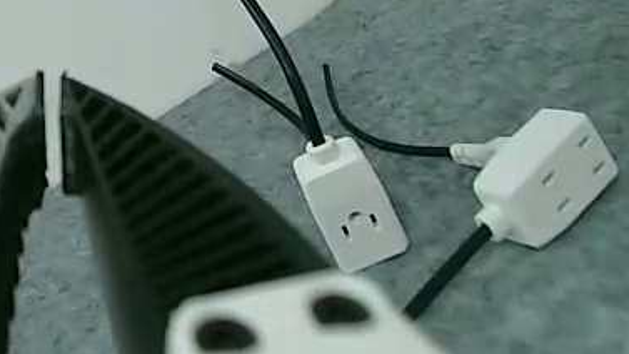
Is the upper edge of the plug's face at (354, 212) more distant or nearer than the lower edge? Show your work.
Normal (right, down, forward): (0.21, 0.46, -0.86)
Result: nearer
